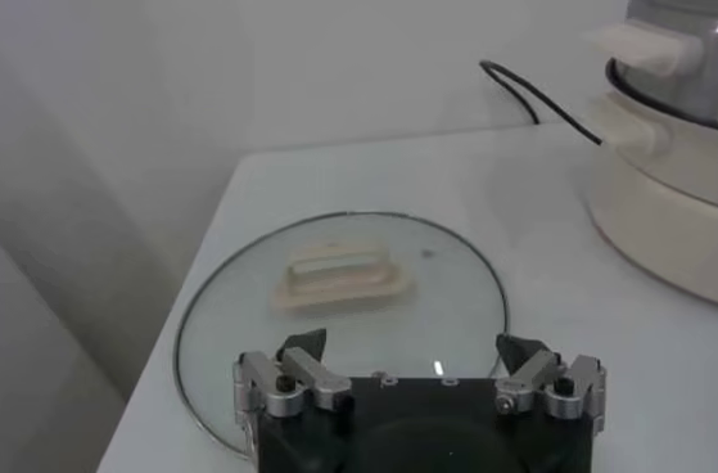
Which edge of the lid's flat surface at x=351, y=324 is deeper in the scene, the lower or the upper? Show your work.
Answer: Normal (right, down, forward): (-0.10, -0.78, -0.61)
Result: upper
